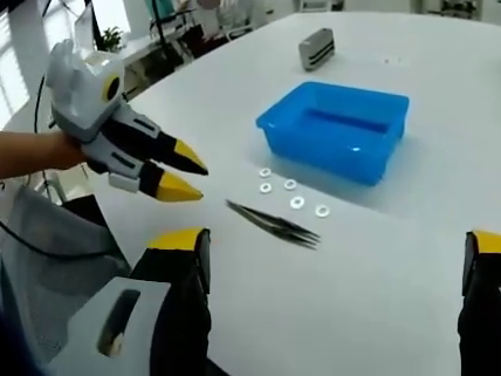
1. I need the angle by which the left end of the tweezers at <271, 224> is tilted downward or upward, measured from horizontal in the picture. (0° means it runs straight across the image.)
Up by 24 degrees
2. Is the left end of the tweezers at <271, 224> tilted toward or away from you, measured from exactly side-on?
Away
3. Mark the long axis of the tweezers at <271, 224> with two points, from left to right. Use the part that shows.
<225, 202> and <318, 243>
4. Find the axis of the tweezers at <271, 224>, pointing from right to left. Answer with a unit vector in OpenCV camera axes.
(-0.73, -0.30, 0.61)
